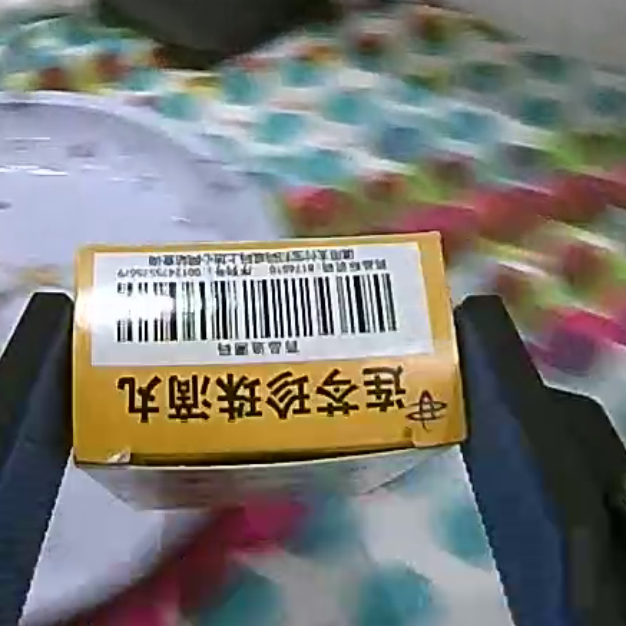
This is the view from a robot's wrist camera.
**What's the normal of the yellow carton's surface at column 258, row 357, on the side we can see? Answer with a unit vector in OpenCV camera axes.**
[0.02, -0.41, -0.91]

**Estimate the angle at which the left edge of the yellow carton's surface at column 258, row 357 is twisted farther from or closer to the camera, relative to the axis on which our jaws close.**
2 deg farther

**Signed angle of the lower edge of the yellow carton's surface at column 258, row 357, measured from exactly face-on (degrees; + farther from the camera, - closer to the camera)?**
-21

